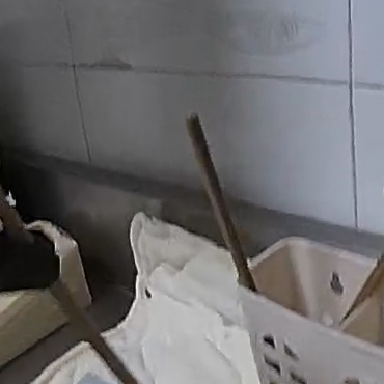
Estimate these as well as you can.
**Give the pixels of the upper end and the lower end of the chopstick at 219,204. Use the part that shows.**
189,114 and 252,293

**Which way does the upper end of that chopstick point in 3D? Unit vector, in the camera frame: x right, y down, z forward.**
x=-0.32, y=-0.84, z=-0.44

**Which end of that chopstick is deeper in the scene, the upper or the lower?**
Lower

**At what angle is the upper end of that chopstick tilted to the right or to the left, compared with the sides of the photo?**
19° left

